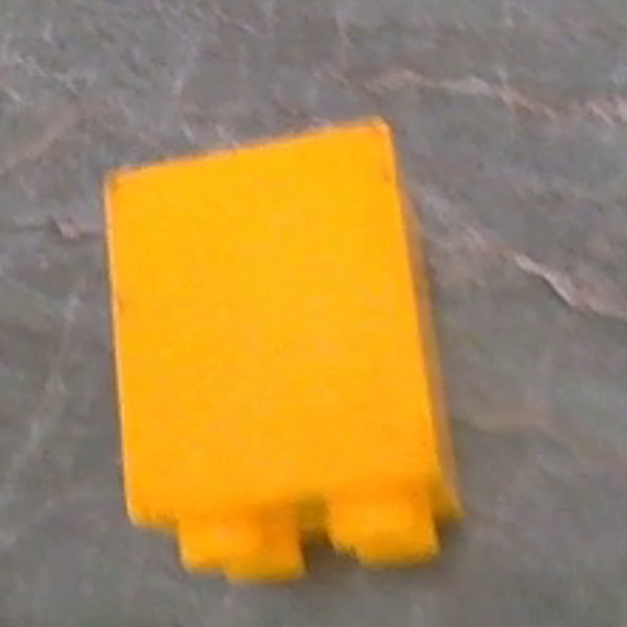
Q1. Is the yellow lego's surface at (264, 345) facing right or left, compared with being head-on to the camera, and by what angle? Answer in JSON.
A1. {"direction": "left", "degrees": 15}

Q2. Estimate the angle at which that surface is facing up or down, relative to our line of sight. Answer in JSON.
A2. {"direction": "up", "degrees": 17}

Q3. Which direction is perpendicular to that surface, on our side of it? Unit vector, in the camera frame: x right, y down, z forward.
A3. (-0.21, -0.31, -0.93)

